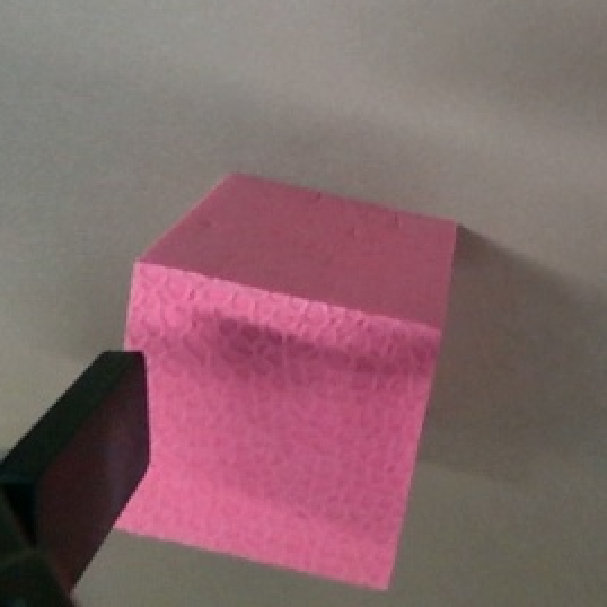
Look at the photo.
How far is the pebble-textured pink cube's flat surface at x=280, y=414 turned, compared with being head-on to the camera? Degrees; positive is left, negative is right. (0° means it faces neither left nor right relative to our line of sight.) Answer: 15
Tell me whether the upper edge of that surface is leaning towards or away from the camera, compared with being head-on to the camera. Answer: towards
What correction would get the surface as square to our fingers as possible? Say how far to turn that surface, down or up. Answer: turn it up by 4 degrees
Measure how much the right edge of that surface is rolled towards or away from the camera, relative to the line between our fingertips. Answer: towards by 3 degrees
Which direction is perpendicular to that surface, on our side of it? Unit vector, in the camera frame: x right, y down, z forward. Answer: x=-0.21, y=0.40, z=-0.89
